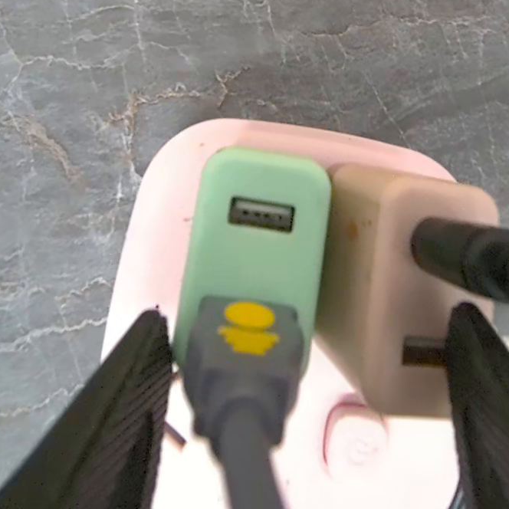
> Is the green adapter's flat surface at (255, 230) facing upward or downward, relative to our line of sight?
Down
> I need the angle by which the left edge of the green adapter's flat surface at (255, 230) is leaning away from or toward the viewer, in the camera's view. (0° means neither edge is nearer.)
Toward by 2°
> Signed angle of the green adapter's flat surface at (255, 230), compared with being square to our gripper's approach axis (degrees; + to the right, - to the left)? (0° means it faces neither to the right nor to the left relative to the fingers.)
8
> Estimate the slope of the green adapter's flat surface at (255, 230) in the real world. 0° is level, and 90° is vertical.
5°
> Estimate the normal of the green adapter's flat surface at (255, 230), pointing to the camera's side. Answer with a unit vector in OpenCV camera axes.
x=0.03, y=0.20, z=-0.98
